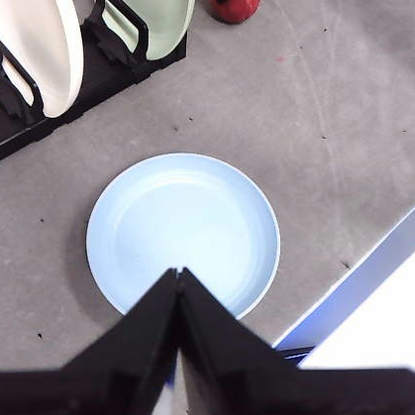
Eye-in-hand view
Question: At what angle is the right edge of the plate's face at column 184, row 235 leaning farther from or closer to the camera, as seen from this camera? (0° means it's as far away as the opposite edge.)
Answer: farther by 3 deg

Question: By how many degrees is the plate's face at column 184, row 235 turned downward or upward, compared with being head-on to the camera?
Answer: up by 21 deg

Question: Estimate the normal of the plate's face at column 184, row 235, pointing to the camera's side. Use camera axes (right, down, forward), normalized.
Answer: (0.09, -0.42, -0.90)

